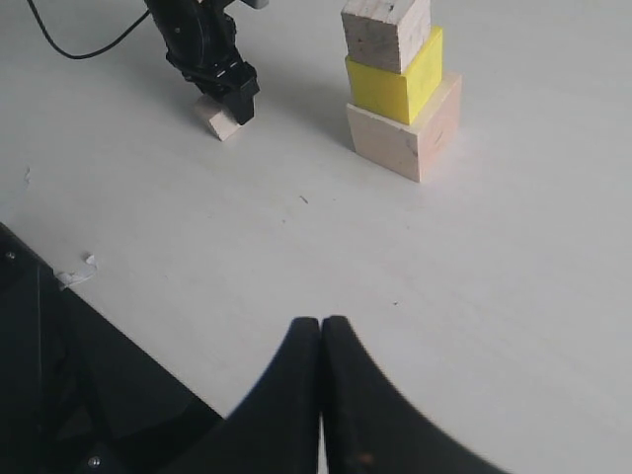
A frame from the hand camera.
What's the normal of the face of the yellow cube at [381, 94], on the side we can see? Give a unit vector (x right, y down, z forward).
[-0.55, 0.79, -0.28]
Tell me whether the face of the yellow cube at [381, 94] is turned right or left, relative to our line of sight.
left
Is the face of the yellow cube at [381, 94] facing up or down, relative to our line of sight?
down
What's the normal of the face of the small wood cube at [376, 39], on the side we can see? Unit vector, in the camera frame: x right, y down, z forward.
[-0.54, 0.79, -0.28]
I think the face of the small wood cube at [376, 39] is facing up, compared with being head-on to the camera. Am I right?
no
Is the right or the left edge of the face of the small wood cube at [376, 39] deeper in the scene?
left
